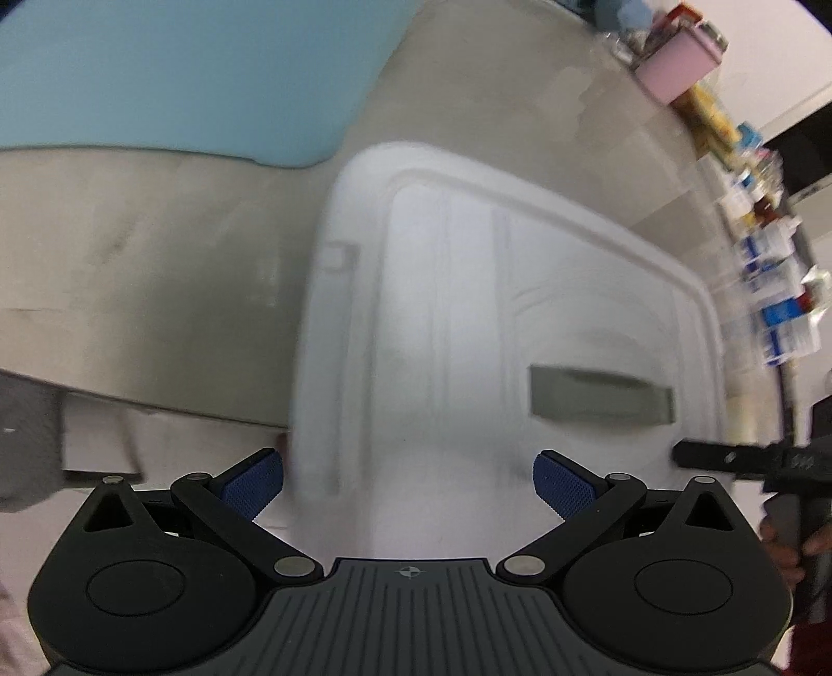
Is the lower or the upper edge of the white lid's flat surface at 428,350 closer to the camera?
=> lower
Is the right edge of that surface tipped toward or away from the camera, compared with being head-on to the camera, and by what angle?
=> away by 25 degrees
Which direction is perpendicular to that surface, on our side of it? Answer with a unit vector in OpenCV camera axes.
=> x=0.38, y=-0.28, z=-0.88
